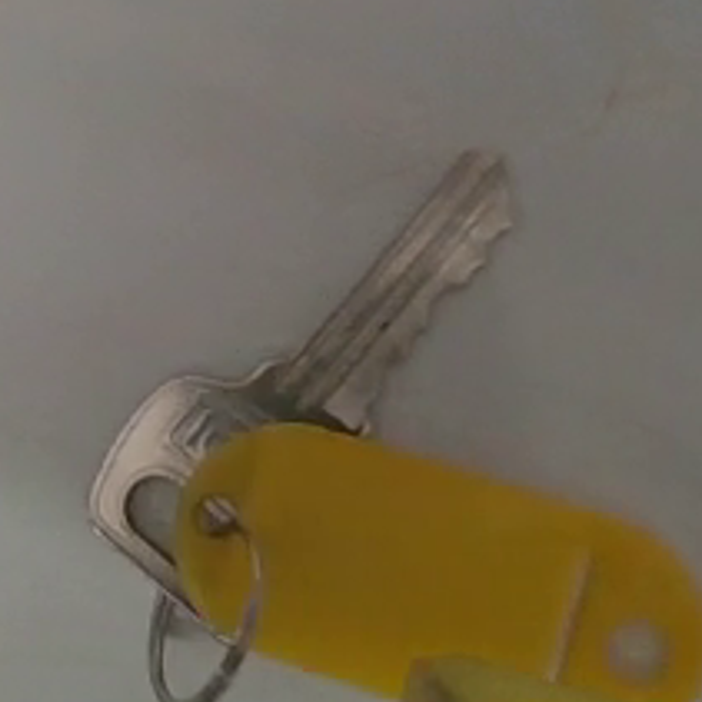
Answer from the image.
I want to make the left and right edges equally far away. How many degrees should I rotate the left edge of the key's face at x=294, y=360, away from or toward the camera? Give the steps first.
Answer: Normal (right, down, forward): x=-0.04, y=-0.08, z=-1.00
Result: Turn it toward the camera by 5°.
